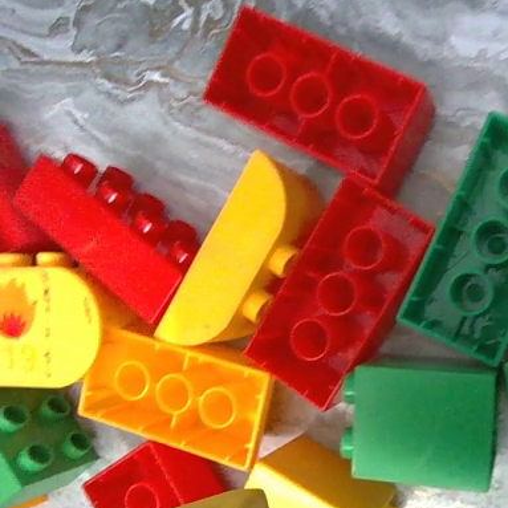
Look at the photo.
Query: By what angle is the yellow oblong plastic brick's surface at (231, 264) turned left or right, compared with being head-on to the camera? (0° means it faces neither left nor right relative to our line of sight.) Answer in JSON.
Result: {"direction": "left", "degrees": 31}
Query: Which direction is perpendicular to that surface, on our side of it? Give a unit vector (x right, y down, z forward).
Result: (-0.48, -0.07, -0.87)
